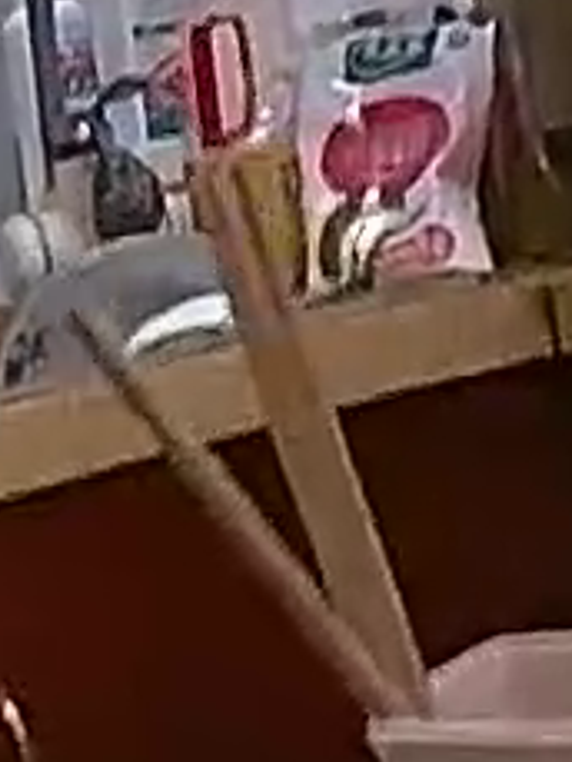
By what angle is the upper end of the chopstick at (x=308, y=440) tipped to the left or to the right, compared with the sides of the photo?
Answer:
to the left by 20 degrees
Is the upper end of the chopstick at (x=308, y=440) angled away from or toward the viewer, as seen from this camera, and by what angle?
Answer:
away from the viewer by 5 degrees
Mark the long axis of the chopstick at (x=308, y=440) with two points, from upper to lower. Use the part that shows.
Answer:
(x=214, y=163) and (x=410, y=716)
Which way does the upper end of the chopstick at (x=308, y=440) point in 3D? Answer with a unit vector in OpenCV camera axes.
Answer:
x=-0.34, y=-0.93, z=0.12
